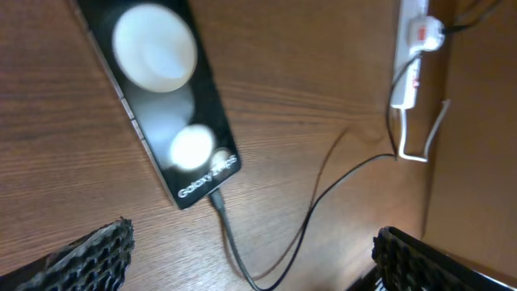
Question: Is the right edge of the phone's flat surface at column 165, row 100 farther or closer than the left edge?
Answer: Farther

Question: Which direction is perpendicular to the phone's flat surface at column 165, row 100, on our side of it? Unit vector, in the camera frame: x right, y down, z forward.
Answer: [0.67, 0.14, -0.73]

